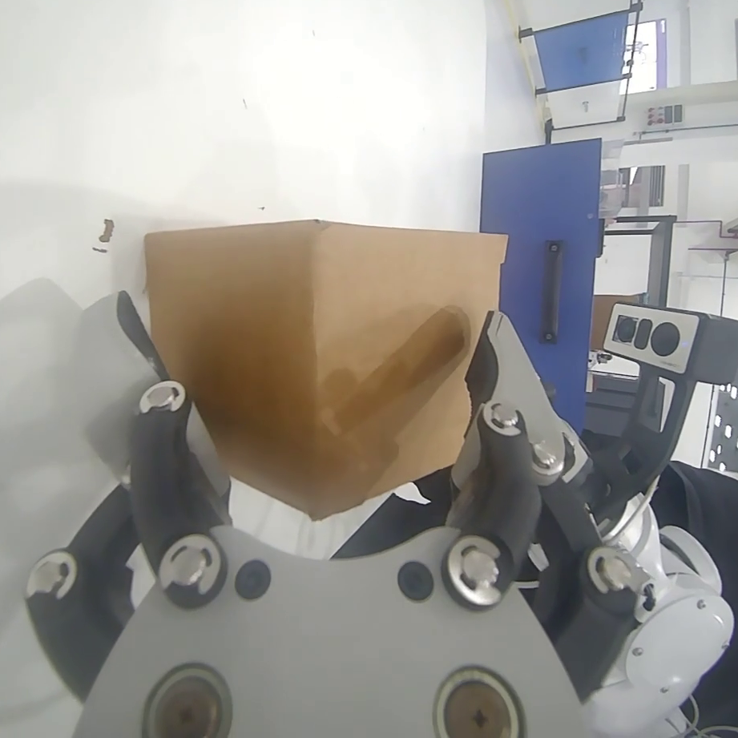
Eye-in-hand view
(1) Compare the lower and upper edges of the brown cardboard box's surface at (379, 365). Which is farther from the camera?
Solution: The lower edge
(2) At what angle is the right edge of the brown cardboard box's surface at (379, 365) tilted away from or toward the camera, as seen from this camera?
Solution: 45 degrees away from the camera
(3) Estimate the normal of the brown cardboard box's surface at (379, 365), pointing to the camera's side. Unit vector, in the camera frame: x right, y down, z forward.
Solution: (0.67, 0.23, -0.71)
